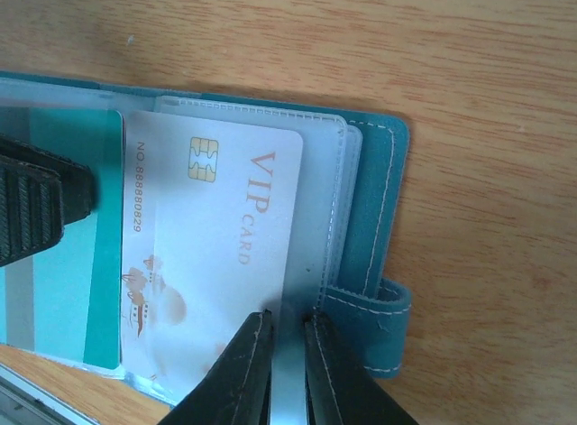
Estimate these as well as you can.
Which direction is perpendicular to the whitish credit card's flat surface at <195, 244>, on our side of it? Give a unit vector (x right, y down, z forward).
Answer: [-0.33, 0.16, -0.93]
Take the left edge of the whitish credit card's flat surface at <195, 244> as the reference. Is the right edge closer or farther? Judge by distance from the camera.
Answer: Closer.
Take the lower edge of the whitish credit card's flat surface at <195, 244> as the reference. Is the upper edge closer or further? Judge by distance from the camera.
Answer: Closer.
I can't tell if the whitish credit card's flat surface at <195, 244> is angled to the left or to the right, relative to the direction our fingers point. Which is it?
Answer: To the left.
